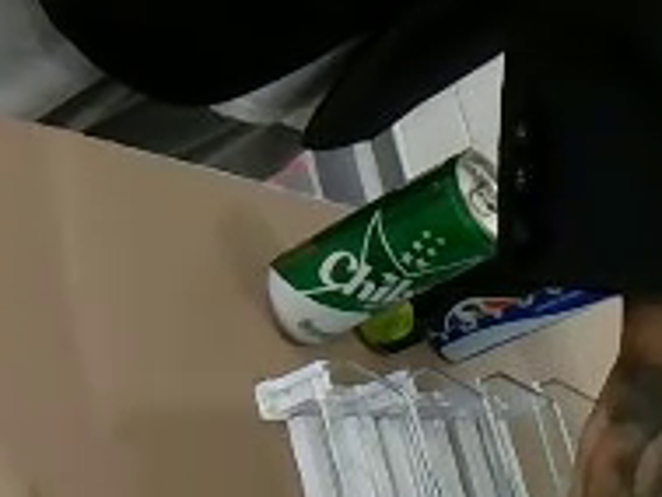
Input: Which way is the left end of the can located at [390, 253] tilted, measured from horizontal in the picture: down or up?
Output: down
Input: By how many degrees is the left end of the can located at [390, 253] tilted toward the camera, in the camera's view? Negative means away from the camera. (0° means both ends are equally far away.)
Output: -29
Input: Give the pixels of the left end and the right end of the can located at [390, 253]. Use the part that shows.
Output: [276, 316] and [506, 191]
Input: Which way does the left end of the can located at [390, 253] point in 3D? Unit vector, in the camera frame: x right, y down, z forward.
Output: (-0.75, 0.42, 0.51)
